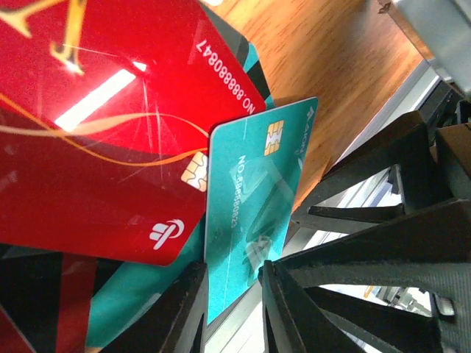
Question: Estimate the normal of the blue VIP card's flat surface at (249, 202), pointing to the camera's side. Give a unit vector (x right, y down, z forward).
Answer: x=0.72, y=0.41, z=-0.55

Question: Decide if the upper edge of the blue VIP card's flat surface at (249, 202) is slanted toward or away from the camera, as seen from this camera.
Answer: toward the camera

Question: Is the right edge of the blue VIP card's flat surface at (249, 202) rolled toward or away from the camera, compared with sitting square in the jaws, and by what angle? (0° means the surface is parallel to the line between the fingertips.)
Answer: 47° away from the camera

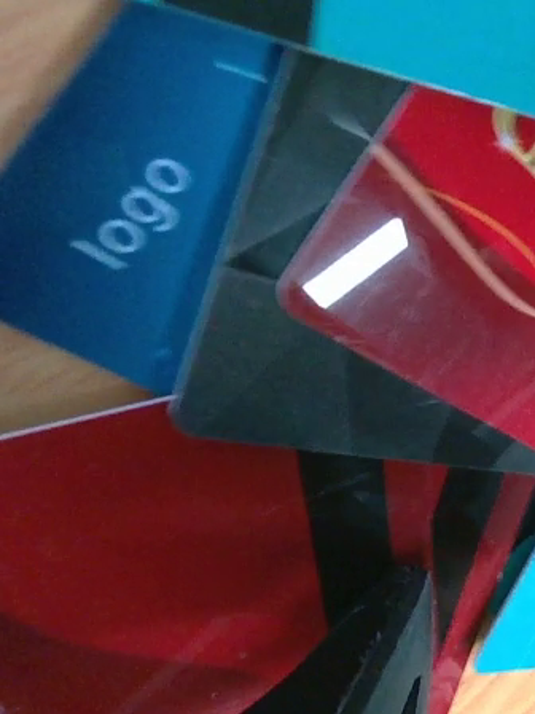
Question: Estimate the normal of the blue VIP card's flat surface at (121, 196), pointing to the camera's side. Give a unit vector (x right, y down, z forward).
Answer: x=0.15, y=0.38, z=-0.91

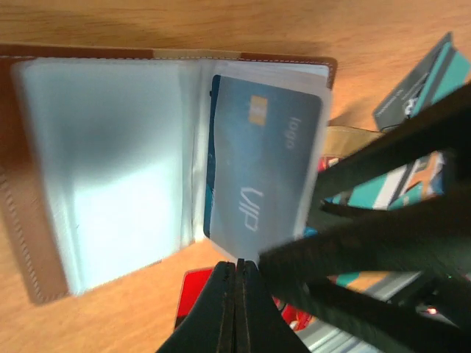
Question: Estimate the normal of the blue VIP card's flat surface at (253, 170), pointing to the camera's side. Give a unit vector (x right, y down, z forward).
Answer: x=-0.72, y=0.25, z=-0.65

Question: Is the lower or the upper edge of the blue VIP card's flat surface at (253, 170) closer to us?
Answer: the upper edge

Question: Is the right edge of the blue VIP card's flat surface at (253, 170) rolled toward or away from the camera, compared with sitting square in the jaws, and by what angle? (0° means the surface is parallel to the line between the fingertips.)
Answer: 45° toward the camera

